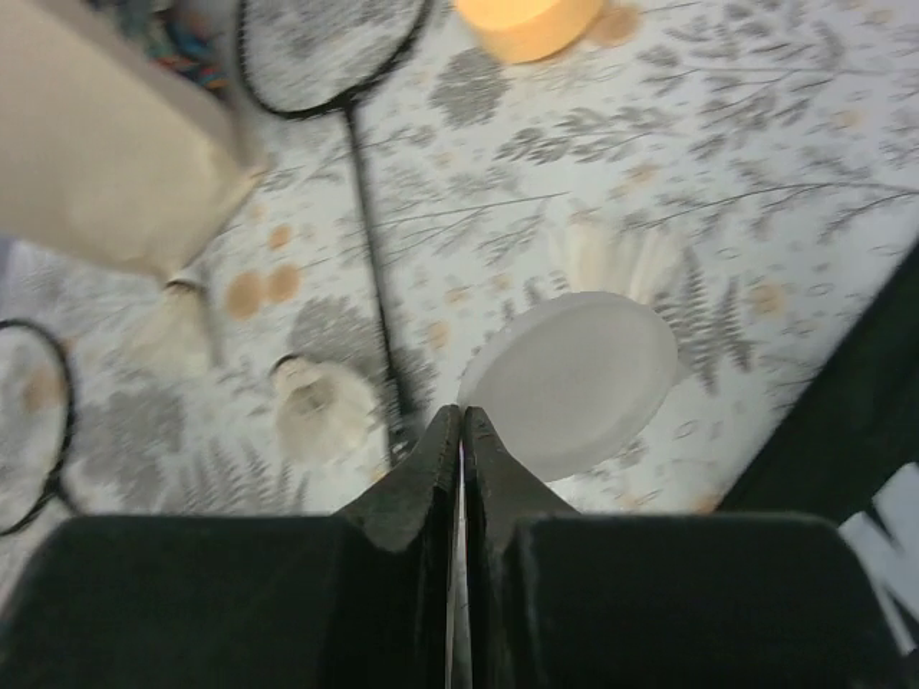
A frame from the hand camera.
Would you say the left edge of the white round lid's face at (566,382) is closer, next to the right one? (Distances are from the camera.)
yes

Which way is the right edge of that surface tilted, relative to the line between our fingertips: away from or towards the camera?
away from the camera

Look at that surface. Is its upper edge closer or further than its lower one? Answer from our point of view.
closer

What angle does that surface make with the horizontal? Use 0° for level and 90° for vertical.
61°

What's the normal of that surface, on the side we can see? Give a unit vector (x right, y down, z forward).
(0.25, 0.53, -0.81)

